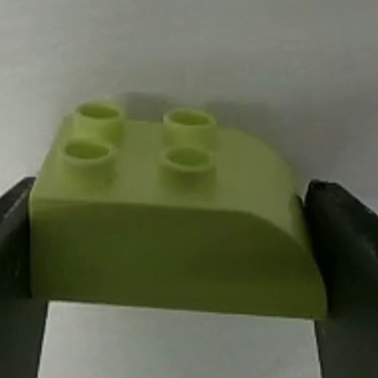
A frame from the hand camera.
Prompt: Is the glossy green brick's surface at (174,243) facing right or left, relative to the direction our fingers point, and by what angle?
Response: left by 1 degree

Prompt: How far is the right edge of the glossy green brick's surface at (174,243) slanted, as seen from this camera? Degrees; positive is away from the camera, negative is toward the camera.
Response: -2

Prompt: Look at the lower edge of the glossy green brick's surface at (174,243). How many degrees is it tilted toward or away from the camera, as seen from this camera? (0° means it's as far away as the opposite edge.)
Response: away from the camera by 30 degrees

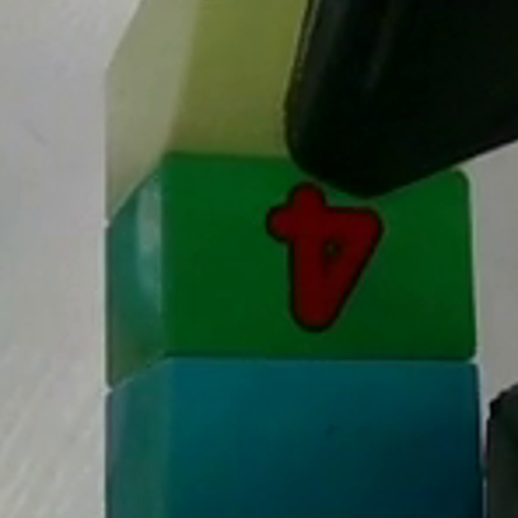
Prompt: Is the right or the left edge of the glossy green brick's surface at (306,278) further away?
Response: the right edge

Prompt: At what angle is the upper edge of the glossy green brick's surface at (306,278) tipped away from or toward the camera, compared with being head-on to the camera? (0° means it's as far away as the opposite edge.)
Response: away from the camera by 4 degrees

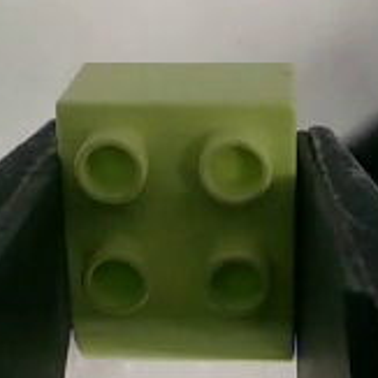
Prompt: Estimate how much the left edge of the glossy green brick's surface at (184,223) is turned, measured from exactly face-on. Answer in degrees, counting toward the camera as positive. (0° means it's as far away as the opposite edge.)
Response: -2

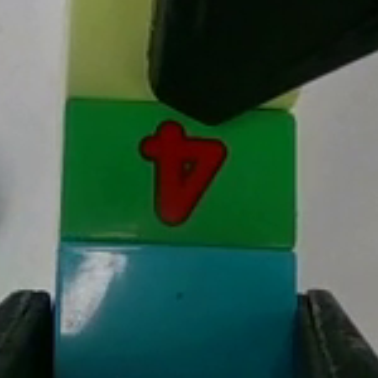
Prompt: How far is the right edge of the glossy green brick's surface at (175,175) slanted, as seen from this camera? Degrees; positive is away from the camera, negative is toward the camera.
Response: 5

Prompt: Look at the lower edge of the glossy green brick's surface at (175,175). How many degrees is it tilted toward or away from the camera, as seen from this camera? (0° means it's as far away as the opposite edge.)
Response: toward the camera by 11 degrees

